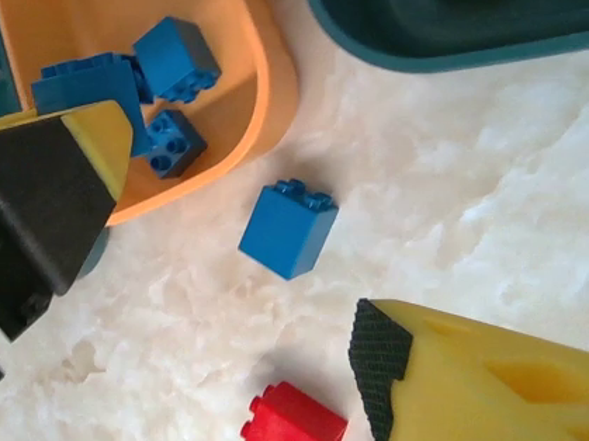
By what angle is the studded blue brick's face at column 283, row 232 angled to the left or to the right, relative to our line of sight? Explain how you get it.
Normal (right, down, forward): [-0.40, 0.11, -0.91]
Result: 25° left
